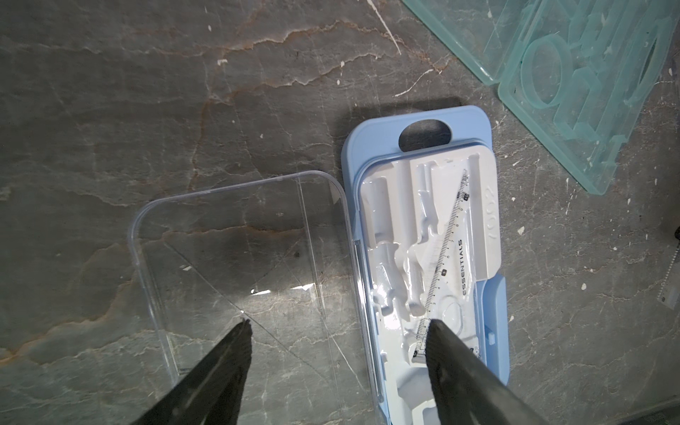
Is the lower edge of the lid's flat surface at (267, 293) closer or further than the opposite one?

further

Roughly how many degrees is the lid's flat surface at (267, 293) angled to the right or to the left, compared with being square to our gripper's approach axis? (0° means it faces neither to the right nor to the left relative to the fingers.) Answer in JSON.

{"direction": "right", "degrees": 19}

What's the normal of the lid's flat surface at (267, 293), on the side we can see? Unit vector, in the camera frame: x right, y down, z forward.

(0.31, 0.14, -0.94)

